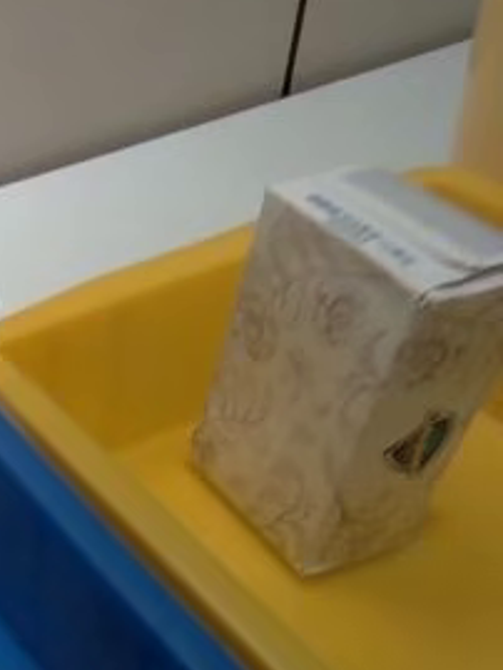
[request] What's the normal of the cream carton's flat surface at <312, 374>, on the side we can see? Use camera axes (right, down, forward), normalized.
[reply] [-0.79, 0.19, -0.58]
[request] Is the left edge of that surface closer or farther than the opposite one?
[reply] Farther.
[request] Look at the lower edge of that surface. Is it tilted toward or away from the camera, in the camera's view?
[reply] Away.
